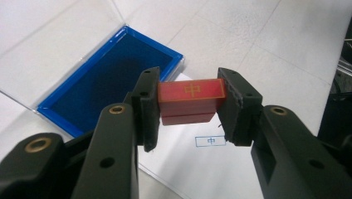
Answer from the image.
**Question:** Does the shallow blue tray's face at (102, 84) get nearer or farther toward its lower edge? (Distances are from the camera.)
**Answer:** nearer

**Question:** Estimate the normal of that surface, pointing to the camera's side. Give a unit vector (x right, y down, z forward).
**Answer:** (0.07, -0.43, -0.90)

